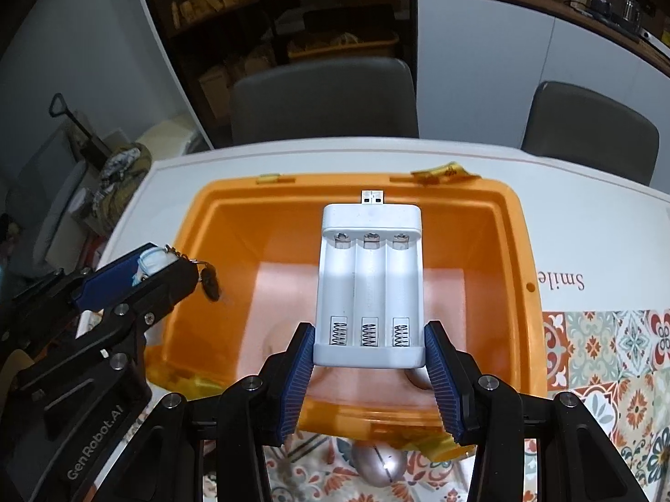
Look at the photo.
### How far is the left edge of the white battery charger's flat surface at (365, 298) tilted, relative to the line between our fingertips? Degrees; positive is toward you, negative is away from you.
-2

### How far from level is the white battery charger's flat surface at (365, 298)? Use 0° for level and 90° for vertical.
7 deg

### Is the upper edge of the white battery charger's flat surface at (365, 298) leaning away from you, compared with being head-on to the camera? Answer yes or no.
Yes

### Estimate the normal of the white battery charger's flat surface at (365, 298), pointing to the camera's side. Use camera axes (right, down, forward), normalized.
(-0.14, -0.39, -0.91)

